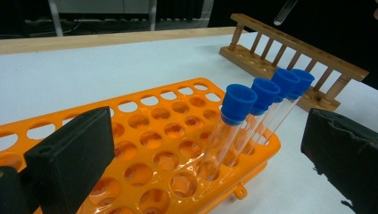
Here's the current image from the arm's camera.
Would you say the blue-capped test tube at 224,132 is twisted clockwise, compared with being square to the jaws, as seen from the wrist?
yep
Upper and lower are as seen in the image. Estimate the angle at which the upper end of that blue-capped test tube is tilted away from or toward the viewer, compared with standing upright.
toward the viewer by 1°
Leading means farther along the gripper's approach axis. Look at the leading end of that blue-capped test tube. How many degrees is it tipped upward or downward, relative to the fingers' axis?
downward by 67°
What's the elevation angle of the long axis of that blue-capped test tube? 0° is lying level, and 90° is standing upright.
89°
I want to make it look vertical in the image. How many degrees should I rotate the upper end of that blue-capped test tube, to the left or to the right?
turn it to the left by 23°
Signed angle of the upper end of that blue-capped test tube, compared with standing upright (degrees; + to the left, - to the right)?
1
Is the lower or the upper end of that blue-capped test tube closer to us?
the upper end
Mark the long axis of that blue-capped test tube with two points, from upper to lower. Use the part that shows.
244,86 and 204,179
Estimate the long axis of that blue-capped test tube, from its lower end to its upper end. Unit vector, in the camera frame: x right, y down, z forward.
(0.17, -0.75, -0.64)
